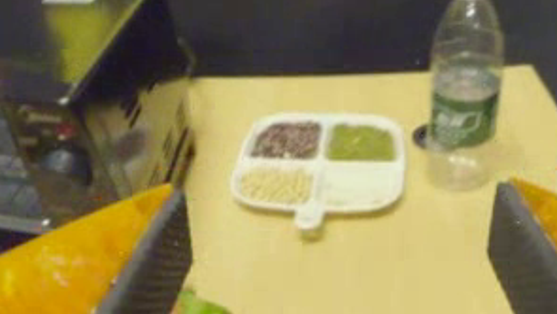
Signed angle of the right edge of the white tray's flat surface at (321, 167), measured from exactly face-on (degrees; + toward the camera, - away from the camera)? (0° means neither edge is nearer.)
2
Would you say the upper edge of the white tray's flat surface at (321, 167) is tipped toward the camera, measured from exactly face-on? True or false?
False
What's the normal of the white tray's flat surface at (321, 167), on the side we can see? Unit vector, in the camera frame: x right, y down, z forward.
[-0.06, -0.76, -0.64]
